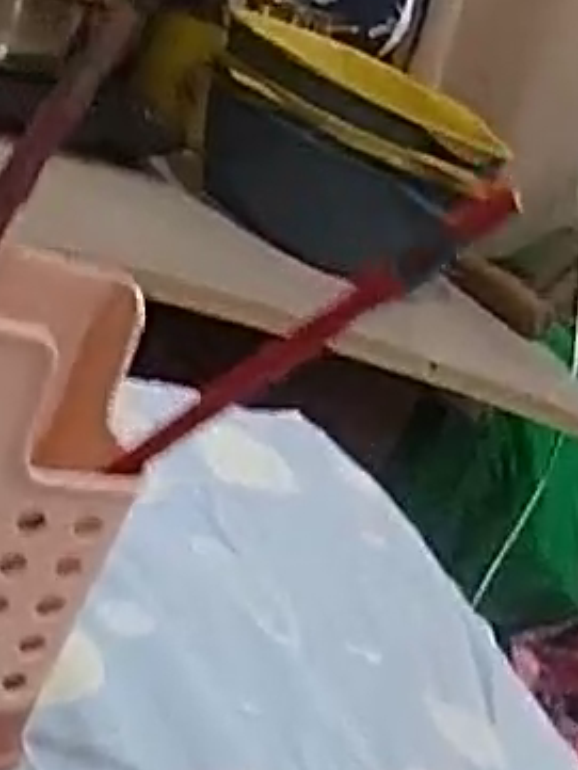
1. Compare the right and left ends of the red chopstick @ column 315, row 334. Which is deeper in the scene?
Left
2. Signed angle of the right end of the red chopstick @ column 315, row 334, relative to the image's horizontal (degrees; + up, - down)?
34
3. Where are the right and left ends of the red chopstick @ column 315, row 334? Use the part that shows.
column 516, row 197 and column 110, row 472
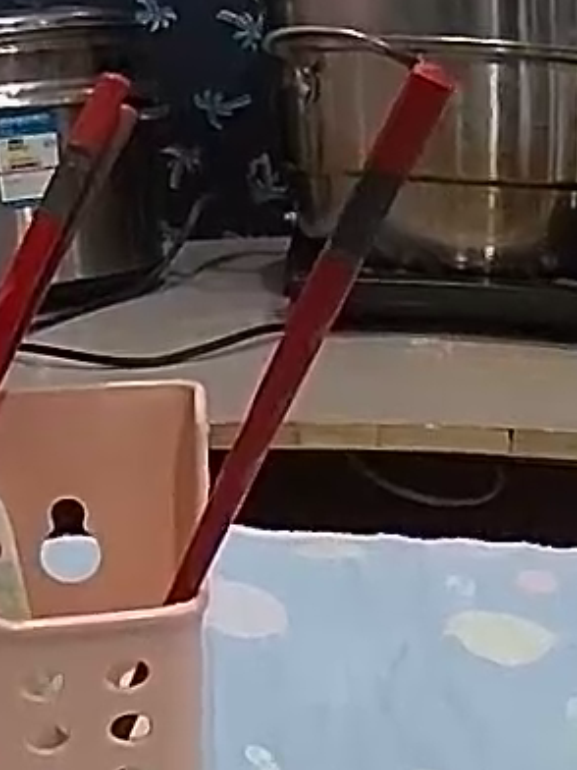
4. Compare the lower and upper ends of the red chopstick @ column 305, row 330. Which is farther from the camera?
Lower
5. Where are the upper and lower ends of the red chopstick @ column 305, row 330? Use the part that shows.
column 438, row 65 and column 177, row 605
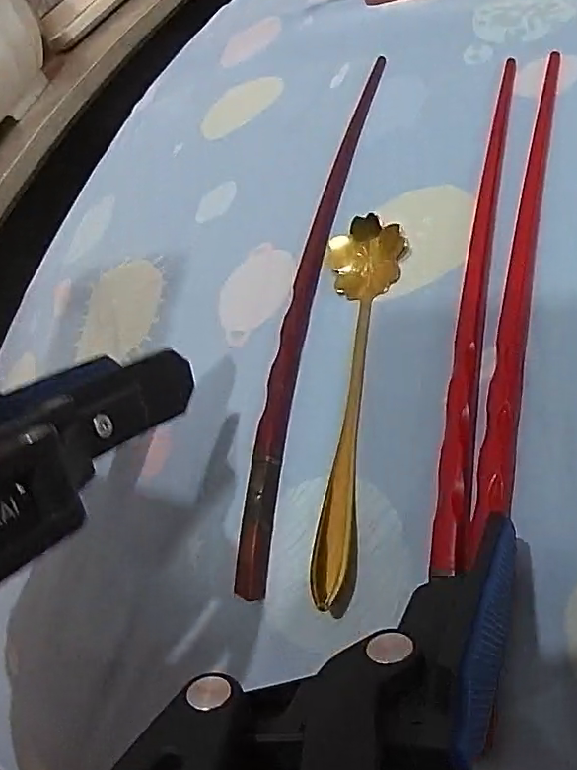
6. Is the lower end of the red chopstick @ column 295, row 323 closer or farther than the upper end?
Closer
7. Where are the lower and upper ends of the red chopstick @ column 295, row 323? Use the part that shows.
column 249, row 601 and column 383, row 56
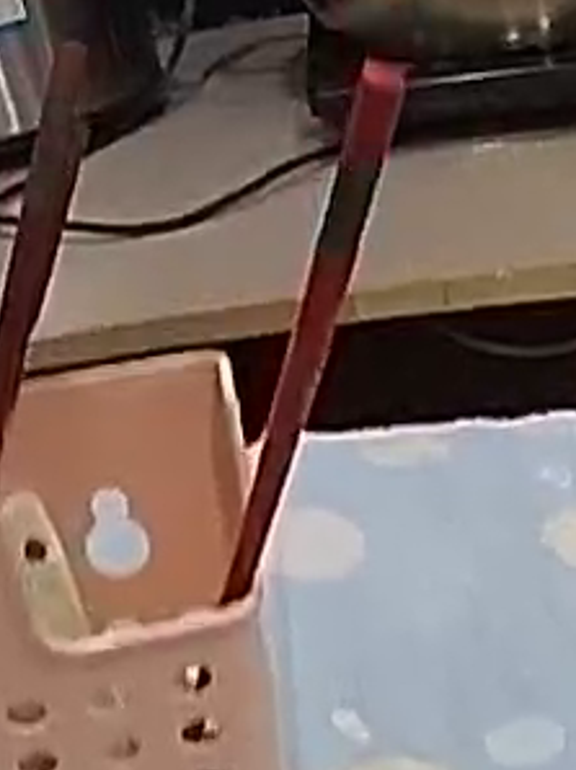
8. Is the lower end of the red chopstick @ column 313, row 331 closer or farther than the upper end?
Farther
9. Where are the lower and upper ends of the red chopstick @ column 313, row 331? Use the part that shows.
column 231, row 605 and column 389, row 58
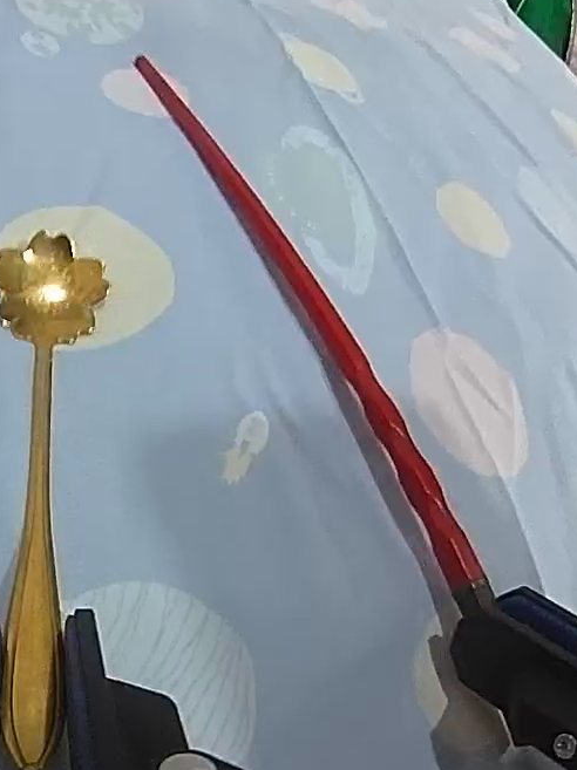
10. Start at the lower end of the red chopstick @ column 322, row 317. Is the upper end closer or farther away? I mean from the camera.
Farther away
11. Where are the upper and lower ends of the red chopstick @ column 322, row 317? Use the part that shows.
column 135, row 60 and column 473, row 595
